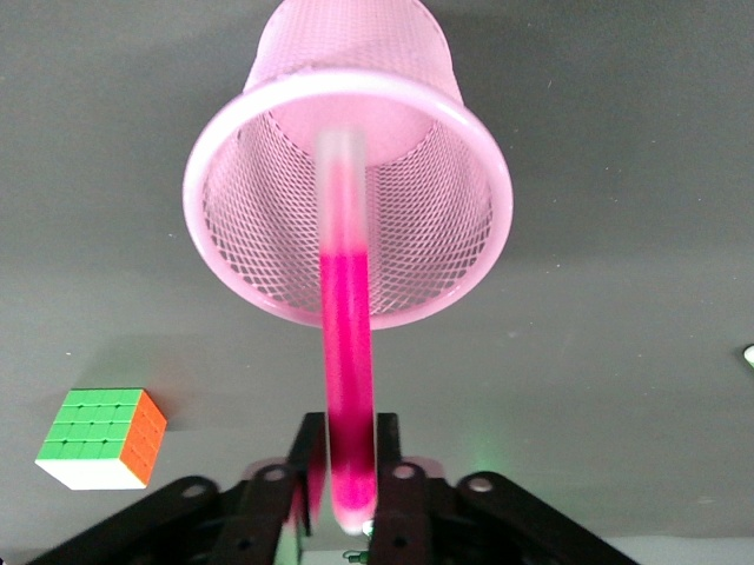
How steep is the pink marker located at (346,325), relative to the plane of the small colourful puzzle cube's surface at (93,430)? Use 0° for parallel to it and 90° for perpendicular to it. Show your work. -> Ends: lower (355,533); upper (338,129)
Axis, upper to lower (right, down, forward): [0.03, 0.99, 0.14]
Other normal: [0.02, -0.68, -0.73]
Result: 51 degrees.
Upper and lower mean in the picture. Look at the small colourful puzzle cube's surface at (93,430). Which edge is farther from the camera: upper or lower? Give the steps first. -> Normal (right, down, forward): [0.02, -0.68, -0.73]
Result: Upper.
